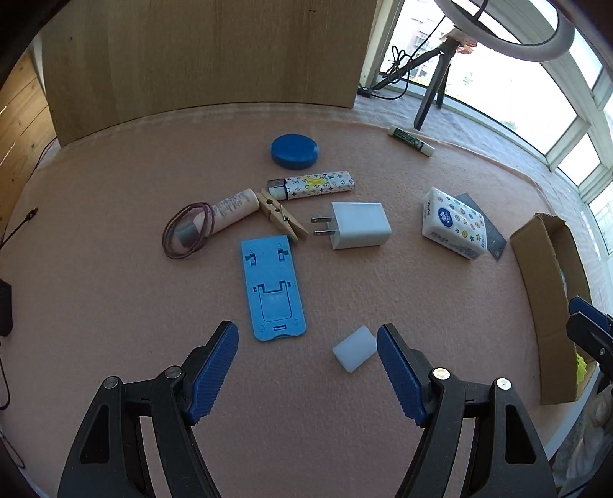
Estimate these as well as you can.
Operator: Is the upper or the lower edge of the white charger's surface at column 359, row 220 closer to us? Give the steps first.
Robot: Normal (right, down, forward): (0.16, -0.44, -0.88)
Result: Lower
